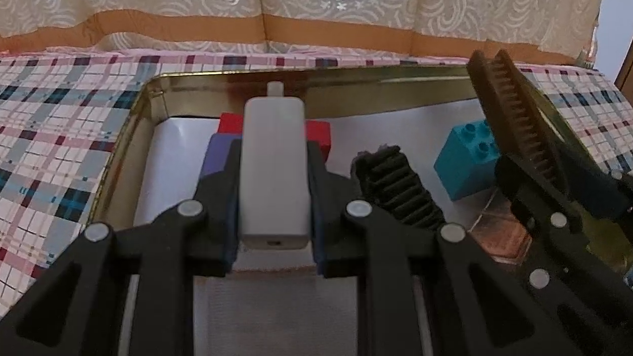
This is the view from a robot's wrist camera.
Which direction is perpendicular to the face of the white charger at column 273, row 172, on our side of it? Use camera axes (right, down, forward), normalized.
[0.11, -0.35, -0.93]

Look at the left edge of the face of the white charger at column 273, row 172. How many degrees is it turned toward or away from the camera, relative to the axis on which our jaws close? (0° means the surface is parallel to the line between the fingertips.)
1 degree away from the camera

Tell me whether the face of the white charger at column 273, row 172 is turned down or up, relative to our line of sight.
up

